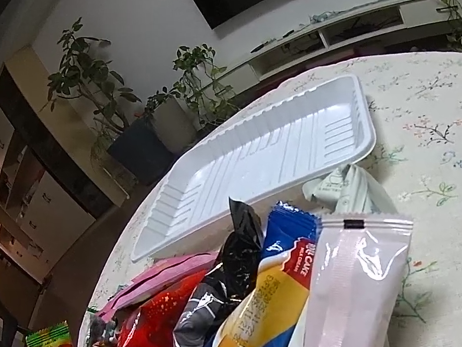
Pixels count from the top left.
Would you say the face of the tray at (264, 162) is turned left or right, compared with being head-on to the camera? Left
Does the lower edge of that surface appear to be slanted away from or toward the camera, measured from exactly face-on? Toward the camera
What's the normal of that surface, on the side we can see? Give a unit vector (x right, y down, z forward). [-0.58, -0.73, -0.36]
